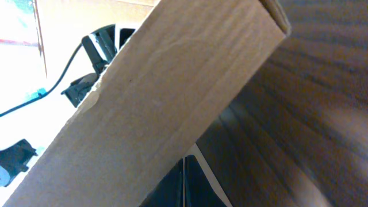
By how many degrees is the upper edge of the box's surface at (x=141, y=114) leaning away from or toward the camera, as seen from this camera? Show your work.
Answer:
Normal (right, down, forward): (0.19, 0.33, -0.93)
Result: Toward by 23°.
